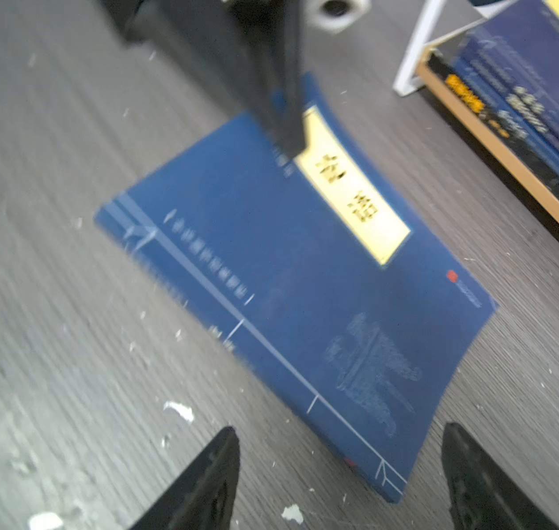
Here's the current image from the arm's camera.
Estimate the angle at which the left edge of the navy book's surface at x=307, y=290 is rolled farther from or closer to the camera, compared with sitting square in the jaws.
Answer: 30 degrees closer to the camera
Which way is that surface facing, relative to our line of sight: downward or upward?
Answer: Upward
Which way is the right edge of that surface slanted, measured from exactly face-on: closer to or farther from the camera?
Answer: Farther from the camera
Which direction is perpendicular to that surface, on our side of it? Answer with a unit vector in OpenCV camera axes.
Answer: (0.33, -0.20, -0.92)
